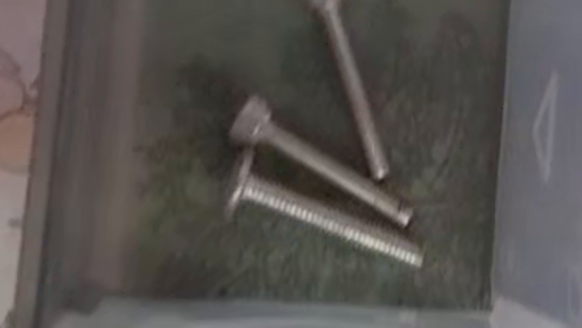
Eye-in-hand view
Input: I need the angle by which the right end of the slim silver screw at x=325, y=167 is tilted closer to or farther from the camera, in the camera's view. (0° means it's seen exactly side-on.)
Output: Farther from the camera by 7 degrees
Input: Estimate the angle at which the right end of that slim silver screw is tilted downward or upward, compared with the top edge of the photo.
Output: Downward by 31 degrees
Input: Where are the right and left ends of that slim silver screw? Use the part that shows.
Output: x=411, y=220 and x=237, y=114
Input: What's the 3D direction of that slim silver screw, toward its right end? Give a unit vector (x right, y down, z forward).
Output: (0.86, 0.50, 0.09)
